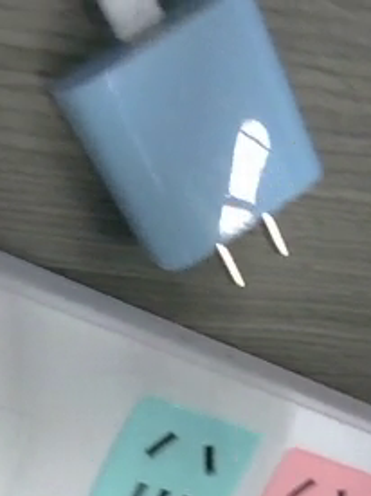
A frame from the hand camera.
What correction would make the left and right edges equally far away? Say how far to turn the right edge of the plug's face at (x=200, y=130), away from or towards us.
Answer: Turn it 21° towards us
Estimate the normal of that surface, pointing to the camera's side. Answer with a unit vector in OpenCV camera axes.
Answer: x=0.33, y=0.19, z=-0.92
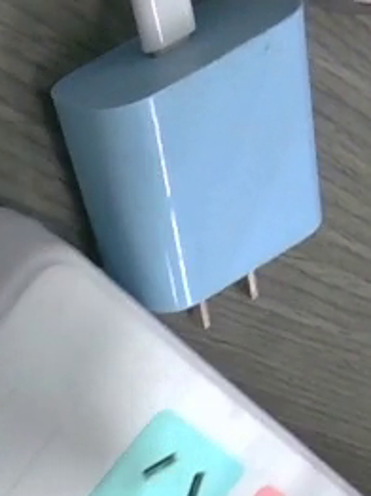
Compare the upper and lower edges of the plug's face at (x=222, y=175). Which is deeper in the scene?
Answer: Lower
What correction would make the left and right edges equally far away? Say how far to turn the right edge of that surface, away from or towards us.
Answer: Turn it 39° towards us
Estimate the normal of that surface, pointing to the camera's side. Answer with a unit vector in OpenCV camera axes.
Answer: x=0.57, y=0.30, z=-0.76
